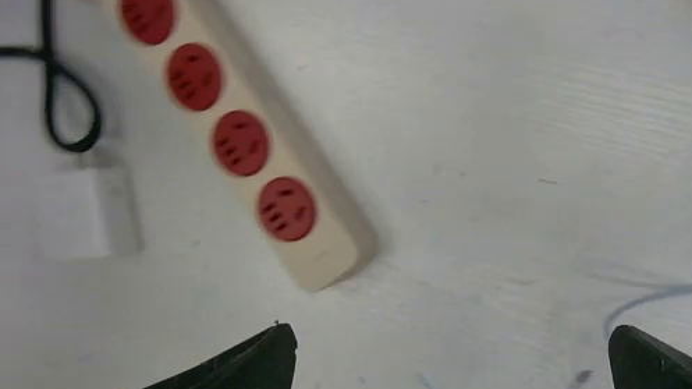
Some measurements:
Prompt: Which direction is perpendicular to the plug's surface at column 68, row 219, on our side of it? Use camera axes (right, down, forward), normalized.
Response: (-0.39, 0.02, -0.92)

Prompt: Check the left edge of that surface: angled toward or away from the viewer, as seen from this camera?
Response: Away

